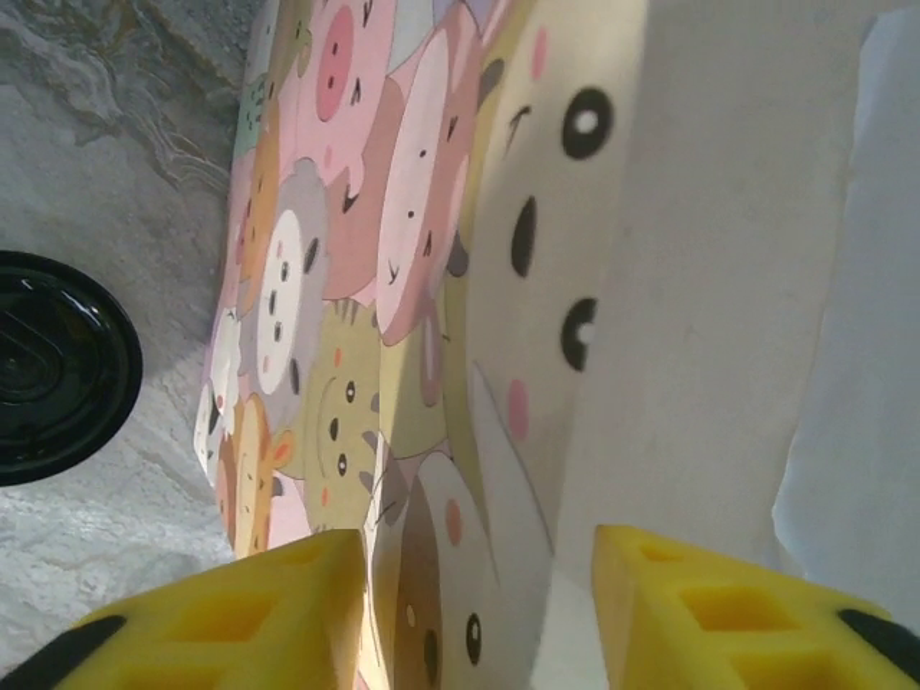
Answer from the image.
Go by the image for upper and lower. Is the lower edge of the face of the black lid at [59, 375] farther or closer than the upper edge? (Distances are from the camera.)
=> farther
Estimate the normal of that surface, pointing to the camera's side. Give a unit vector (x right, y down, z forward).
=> [0.49, 0.17, -0.85]
